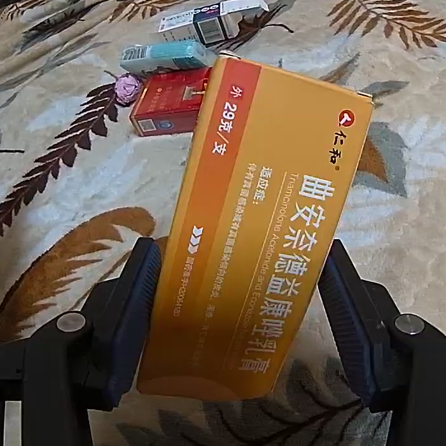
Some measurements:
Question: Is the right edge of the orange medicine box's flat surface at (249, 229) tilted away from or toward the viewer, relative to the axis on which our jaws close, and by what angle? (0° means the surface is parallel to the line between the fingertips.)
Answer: 8° away from the viewer

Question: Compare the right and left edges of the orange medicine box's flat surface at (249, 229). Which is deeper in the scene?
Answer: The right edge

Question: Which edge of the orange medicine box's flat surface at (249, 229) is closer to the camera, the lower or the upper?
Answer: The upper edge

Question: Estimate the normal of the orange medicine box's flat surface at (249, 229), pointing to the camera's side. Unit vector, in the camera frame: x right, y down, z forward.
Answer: [0.10, 0.29, -0.95]

